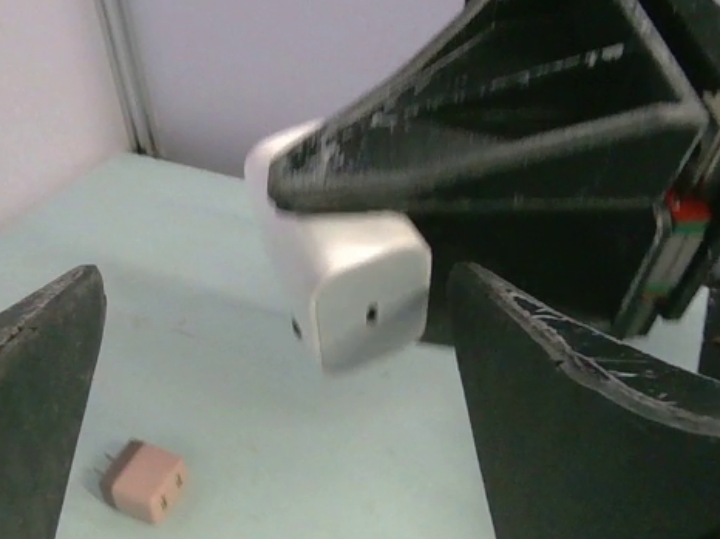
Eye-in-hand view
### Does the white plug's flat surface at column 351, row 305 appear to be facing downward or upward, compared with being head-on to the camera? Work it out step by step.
Normal (right, down, forward): [0.39, 0.70, -0.60]
Result: Down

